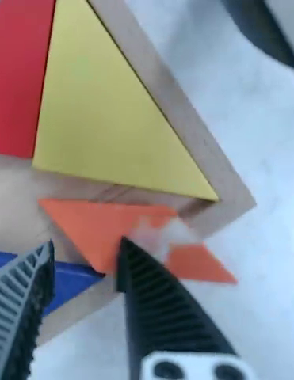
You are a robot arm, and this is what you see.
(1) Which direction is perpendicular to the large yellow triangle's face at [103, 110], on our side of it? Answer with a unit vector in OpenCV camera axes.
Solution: (0.16, 0.15, -0.98)
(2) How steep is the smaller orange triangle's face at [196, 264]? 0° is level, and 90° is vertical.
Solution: 4°.
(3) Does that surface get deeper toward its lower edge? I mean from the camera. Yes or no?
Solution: Yes.
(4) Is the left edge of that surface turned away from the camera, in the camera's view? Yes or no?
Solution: No.
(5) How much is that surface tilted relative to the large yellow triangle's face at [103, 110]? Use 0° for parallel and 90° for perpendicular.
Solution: 4°.
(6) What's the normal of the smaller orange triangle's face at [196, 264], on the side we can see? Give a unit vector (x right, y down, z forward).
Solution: (0.22, 0.12, -0.97)
